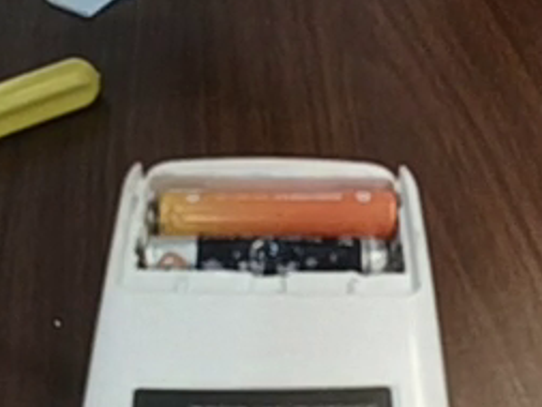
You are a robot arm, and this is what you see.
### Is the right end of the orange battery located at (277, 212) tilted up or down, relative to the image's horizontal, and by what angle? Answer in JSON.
{"direction": "none", "degrees": 0}

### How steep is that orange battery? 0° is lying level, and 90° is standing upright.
6°.

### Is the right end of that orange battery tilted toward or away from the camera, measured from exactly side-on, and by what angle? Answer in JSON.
{"direction": "away", "degrees": 1}

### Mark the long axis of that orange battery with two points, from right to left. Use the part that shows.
(397, 212) and (157, 212)

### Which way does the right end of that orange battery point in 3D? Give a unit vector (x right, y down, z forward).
x=1.00, y=0.00, z=0.00

